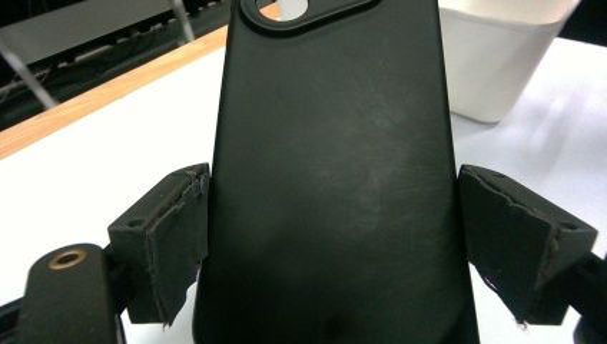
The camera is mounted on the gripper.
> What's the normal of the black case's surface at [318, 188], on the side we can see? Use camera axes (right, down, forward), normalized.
(0.02, -0.24, -0.97)
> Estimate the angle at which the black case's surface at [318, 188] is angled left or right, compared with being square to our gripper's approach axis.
1° right.
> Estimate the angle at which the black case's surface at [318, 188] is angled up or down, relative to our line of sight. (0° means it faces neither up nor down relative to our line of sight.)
11° up.
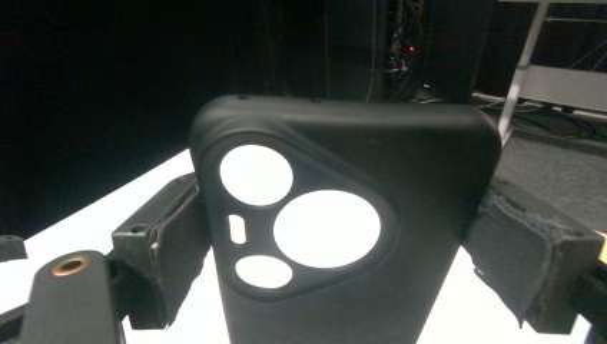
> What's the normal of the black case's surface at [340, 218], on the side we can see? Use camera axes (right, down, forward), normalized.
(0.00, 0.43, -0.90)
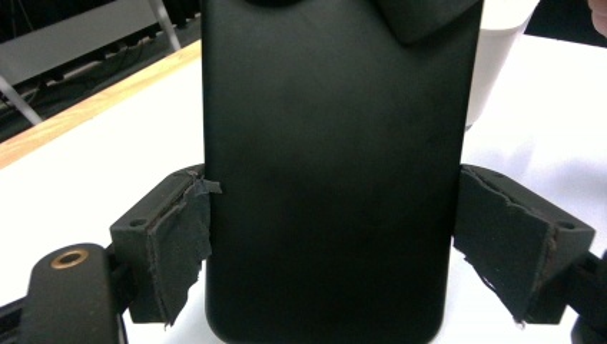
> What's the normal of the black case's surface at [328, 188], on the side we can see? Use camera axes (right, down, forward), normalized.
(-0.05, 0.17, -0.98)
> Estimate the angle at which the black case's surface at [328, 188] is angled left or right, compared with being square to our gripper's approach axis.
3° left.
